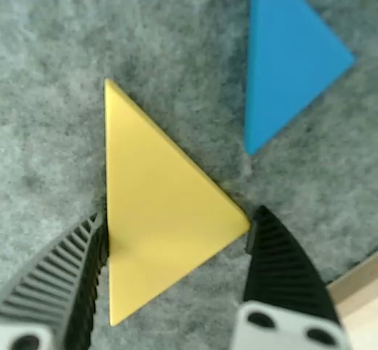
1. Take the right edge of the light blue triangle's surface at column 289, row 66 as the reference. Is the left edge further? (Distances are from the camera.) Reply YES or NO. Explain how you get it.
Normal (right, down, forward): [0.14, 0.46, -0.88]
Result: NO
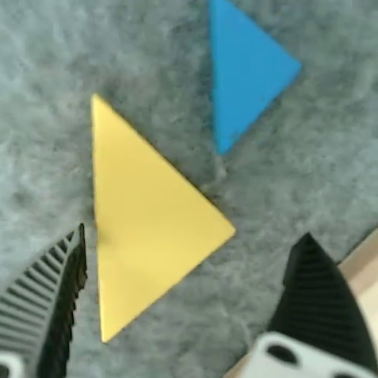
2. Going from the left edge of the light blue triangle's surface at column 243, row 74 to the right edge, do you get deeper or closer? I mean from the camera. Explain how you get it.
Normal (right, down, forward): [0.24, 0.32, -0.92]
Result: deeper
